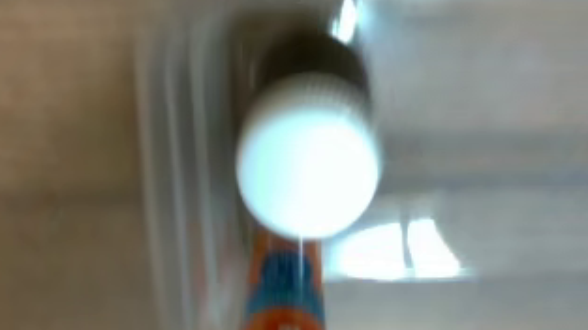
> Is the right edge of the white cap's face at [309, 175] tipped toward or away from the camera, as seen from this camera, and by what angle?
5 degrees toward
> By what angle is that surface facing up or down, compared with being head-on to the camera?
21 degrees down
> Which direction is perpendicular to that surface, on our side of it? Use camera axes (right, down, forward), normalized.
x=-0.10, y=0.35, z=-0.93
